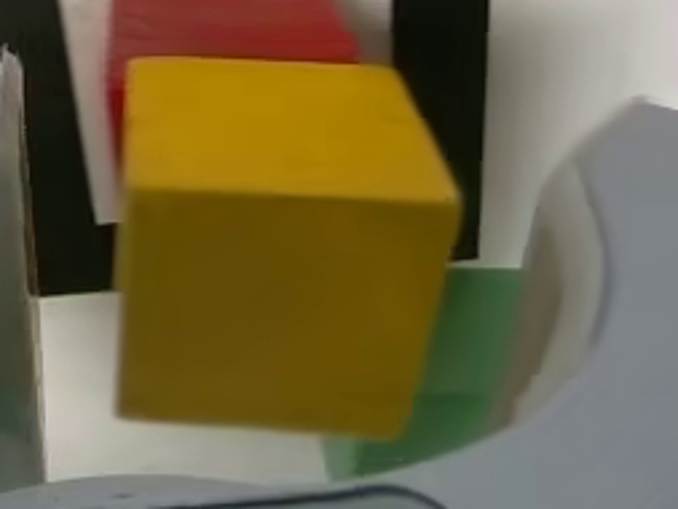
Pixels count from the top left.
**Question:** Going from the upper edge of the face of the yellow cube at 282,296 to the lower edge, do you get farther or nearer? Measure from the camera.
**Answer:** farther

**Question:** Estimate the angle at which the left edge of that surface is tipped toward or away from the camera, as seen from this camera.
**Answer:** 6 degrees toward the camera

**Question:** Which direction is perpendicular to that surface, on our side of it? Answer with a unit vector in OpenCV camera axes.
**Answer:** x=0.13, y=0.49, z=-0.86

